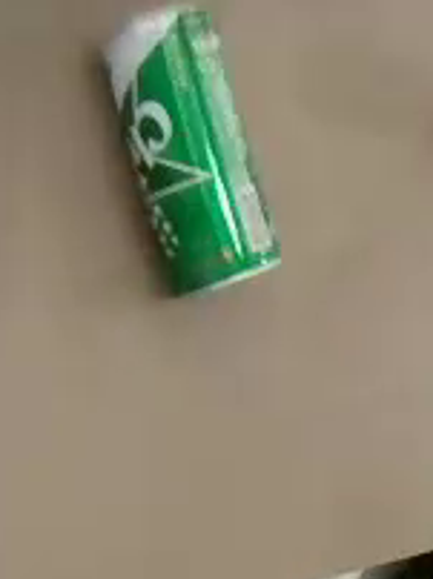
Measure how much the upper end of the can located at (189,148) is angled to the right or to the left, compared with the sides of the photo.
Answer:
Left by 17°.
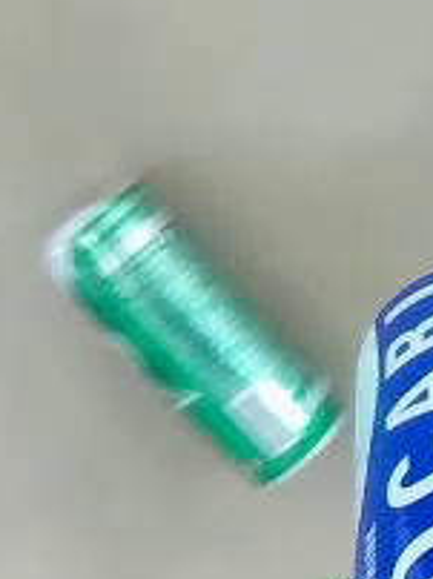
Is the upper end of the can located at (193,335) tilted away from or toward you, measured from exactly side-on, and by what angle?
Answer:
Toward by 7°.
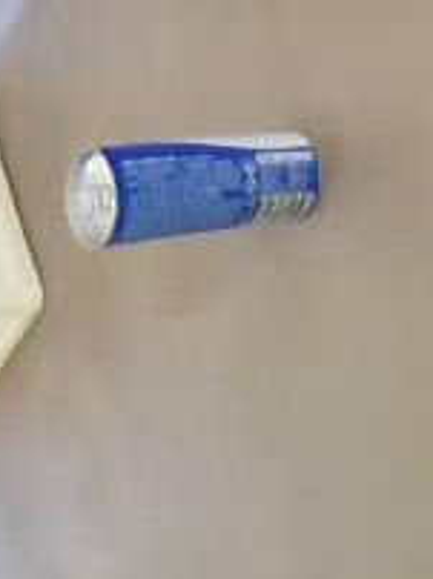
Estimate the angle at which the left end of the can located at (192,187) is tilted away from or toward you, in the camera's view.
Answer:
Toward by 29°.
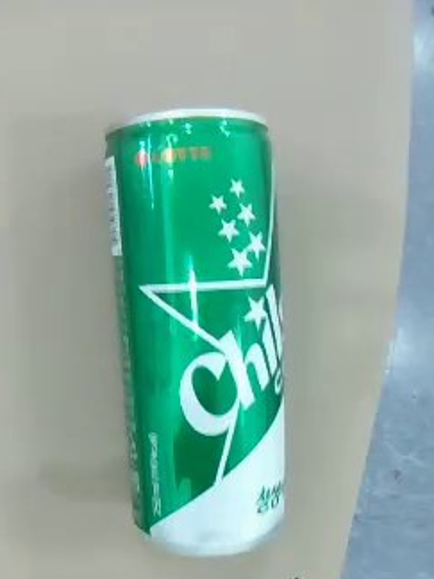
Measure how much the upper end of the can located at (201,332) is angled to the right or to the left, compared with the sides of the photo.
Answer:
Left by 4°.
